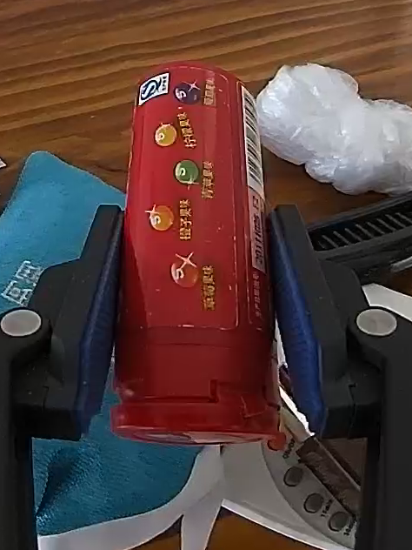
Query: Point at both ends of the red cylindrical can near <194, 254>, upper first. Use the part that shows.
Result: <196, 63> and <192, 443>
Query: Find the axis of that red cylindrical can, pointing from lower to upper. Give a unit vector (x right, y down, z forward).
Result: [0.00, -0.95, 0.32]
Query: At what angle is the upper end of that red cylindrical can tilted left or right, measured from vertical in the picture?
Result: 1 deg right
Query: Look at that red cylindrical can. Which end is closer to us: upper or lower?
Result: the lower end
